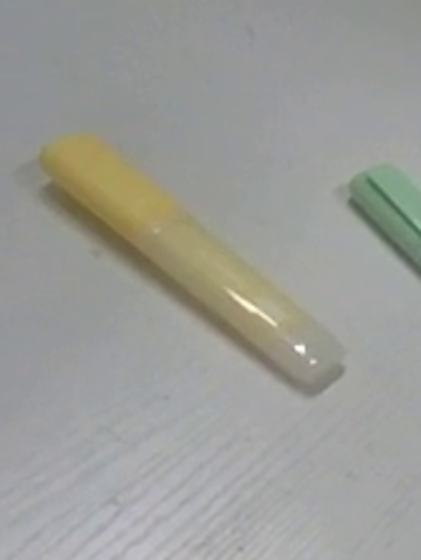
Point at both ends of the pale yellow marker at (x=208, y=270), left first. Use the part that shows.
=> (x=52, y=142) and (x=336, y=377)
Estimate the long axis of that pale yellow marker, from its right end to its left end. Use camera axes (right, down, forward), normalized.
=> (-0.69, -0.62, 0.36)
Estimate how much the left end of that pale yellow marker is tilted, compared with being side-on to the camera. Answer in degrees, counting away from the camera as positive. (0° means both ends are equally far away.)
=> 22
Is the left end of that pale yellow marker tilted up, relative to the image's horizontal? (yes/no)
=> Yes.
